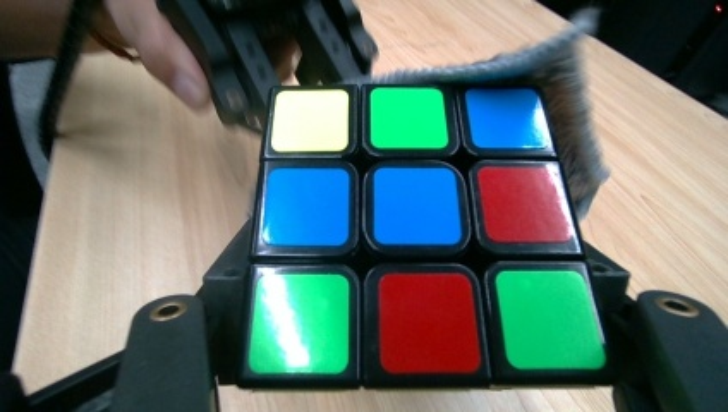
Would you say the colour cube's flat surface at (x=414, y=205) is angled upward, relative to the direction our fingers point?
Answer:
yes
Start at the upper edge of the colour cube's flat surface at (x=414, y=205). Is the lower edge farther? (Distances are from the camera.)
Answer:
no
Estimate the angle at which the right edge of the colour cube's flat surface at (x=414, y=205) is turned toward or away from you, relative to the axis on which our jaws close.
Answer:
toward me by 2 deg
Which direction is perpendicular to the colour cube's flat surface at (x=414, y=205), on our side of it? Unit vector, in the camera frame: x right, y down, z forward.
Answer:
x=-0.02, y=-0.41, z=-0.91
